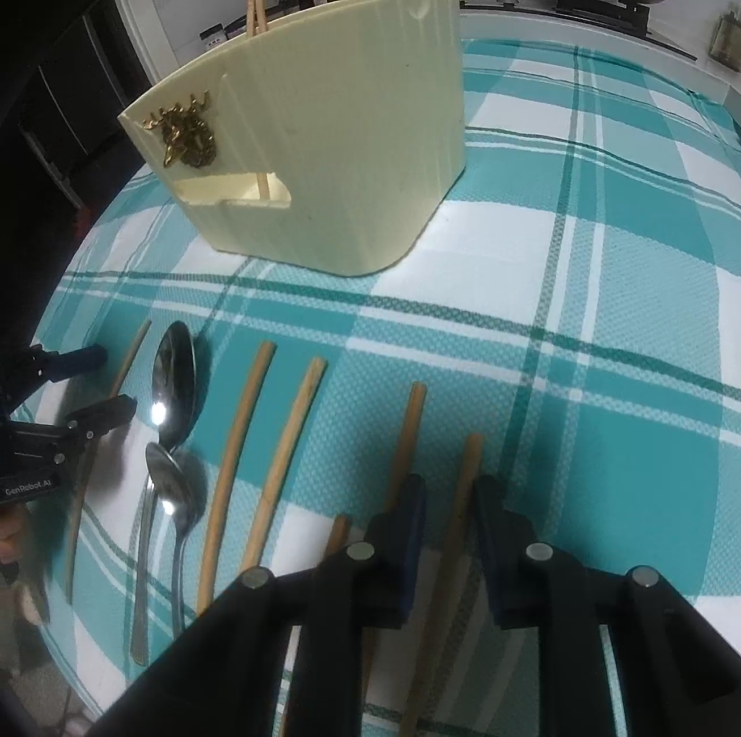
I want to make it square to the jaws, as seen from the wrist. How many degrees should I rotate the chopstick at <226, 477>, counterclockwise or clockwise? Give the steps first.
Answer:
Ends: upper <270, 341>; lower <203, 616>
Axis, lower to upper (right, down, forward): [0.28, -0.90, 0.32]
Fingers: [0.21, -0.19, 0.96]
Result: Turn it 14° counterclockwise.
